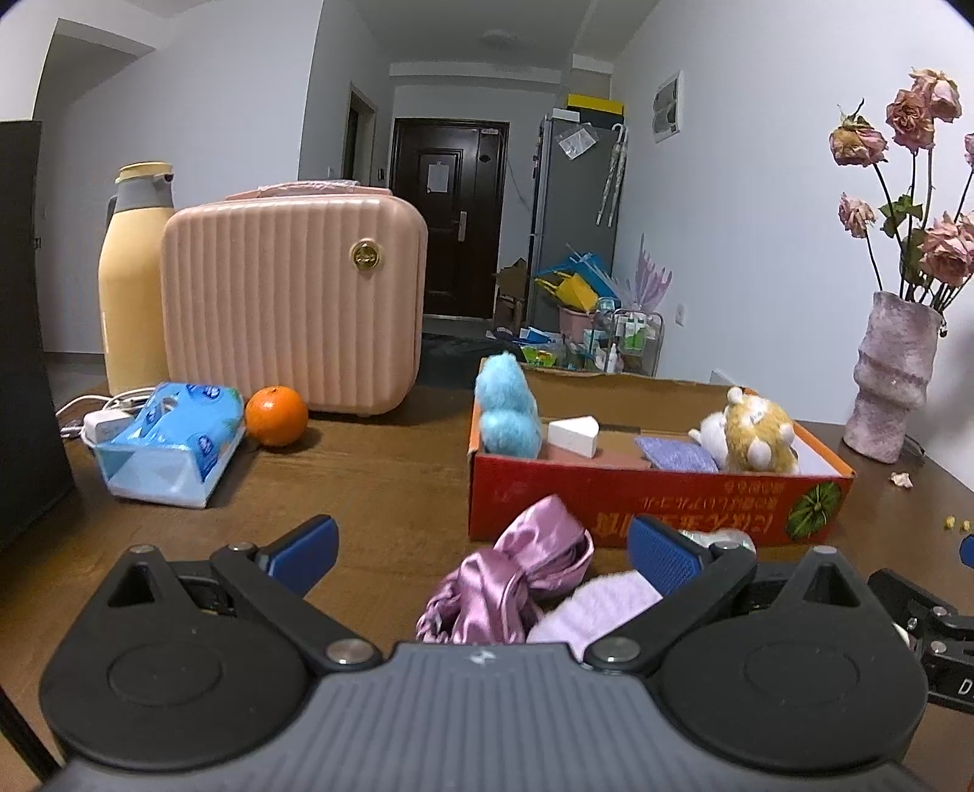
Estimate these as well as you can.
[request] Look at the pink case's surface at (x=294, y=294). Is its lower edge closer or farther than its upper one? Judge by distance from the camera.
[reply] farther
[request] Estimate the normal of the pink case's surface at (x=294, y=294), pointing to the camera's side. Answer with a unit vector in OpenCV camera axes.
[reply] x=0.04, y=0.35, z=-0.94
